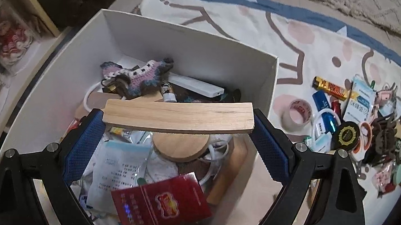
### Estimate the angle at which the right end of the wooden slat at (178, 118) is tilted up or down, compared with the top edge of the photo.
3 degrees down.

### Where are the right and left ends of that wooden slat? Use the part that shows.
(253, 118) and (103, 111)

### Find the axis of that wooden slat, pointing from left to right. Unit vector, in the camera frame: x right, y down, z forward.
[1.00, 0.03, 0.04]

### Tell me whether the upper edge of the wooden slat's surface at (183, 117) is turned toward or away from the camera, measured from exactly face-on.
Away.

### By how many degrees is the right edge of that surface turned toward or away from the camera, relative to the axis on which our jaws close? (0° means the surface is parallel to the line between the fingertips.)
4 degrees toward.

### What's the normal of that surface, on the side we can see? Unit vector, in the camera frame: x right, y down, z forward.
[0.05, -0.36, -0.93]

